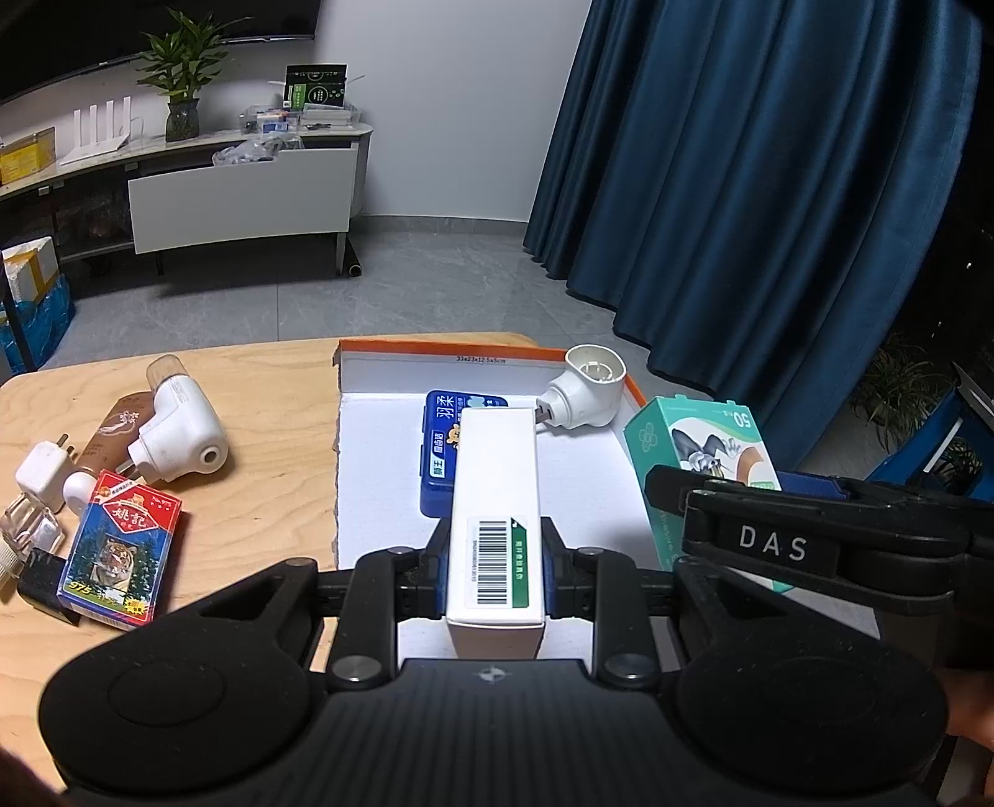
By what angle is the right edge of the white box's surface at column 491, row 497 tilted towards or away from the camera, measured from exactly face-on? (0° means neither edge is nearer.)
Towards by 3°.
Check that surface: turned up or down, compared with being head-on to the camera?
Up.
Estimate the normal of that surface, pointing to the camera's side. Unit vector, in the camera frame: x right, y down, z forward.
[-0.03, -0.72, -0.69]
